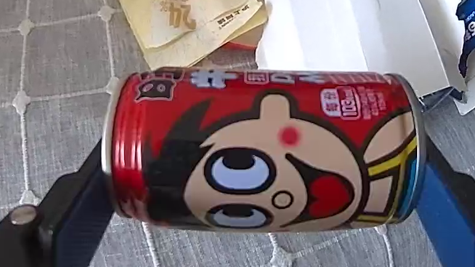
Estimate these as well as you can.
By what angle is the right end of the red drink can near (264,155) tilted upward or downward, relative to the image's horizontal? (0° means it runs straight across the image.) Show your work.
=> Ends: right (426,148); left (102,145)
Result: Downward by 1°.
